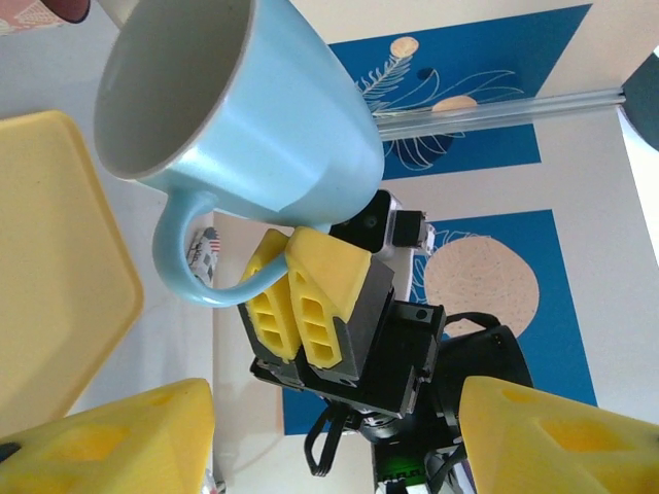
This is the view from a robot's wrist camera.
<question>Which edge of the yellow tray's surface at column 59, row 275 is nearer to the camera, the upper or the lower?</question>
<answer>lower</answer>
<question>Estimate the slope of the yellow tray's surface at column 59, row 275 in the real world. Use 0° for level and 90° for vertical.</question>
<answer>0 deg</answer>
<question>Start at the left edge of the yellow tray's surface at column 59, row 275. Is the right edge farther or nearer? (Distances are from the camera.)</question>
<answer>farther</answer>
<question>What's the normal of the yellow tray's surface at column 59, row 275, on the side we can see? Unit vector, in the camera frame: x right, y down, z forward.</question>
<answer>x=0.99, y=-0.11, z=-0.09</answer>
